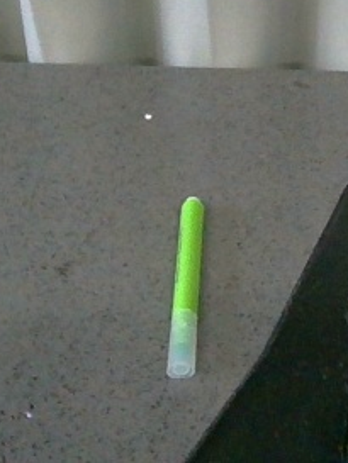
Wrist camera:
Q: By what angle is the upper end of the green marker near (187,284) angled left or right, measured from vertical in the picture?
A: Right by 4 degrees
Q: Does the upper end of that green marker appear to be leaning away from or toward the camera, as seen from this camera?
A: Away
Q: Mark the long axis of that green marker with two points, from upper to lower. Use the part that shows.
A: (193,197) and (180,377)
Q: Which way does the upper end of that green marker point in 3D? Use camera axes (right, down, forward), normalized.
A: [0.06, -0.71, 0.70]
